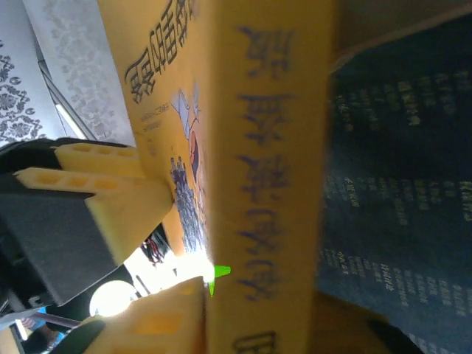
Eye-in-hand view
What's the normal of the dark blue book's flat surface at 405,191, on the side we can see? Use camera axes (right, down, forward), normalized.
(-0.74, 0.46, -0.49)
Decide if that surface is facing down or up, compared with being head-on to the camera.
Down
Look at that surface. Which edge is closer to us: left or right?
The right edge
